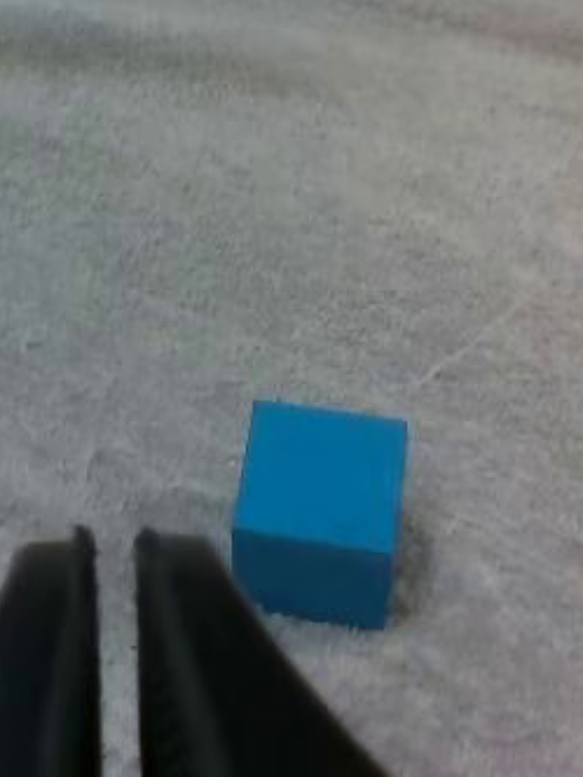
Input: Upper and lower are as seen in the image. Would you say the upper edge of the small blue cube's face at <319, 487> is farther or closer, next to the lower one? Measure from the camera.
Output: Farther.
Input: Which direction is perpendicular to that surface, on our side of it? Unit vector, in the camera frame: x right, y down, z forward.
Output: x=-0.02, y=-0.60, z=-0.80
